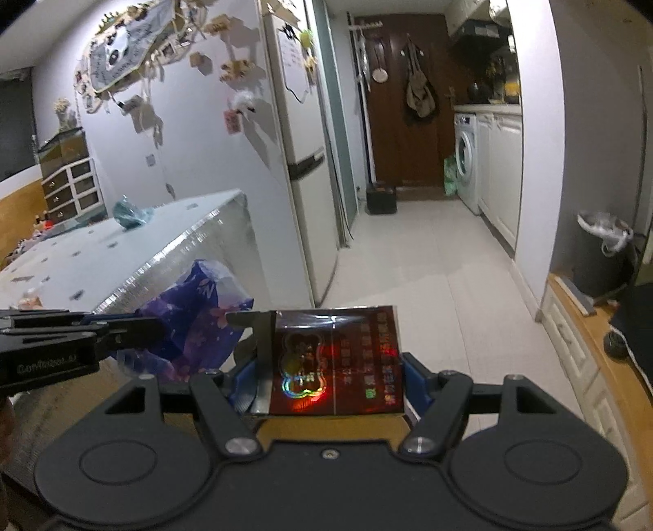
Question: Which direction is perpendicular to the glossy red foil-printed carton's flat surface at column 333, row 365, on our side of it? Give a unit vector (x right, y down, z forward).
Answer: (-0.02, -0.60, -0.80)

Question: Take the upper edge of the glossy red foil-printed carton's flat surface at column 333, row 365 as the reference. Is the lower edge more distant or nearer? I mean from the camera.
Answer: nearer

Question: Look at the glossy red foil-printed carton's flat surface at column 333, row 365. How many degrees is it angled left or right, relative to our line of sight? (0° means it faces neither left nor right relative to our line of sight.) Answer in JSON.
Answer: {"direction": "none", "degrees": 0}

